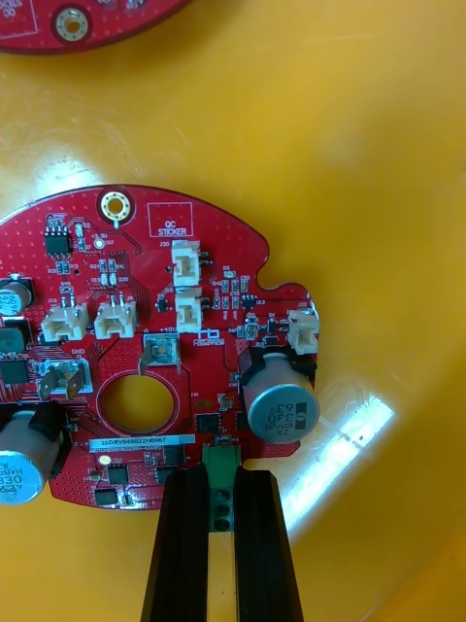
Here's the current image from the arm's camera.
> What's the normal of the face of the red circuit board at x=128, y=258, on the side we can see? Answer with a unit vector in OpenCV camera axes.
[0.12, 0.33, -0.94]
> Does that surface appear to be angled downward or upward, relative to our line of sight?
Down
